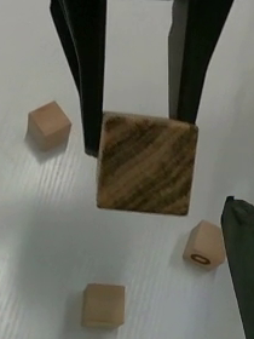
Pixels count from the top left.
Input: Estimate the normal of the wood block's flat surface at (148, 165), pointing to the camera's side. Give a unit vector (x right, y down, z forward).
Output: (0.06, 0.15, -0.99)
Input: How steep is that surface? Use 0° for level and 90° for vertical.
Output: 35 degrees.
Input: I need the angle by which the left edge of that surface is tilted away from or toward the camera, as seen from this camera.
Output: 6 degrees toward the camera.
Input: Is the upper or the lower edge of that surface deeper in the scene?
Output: The lower edge.
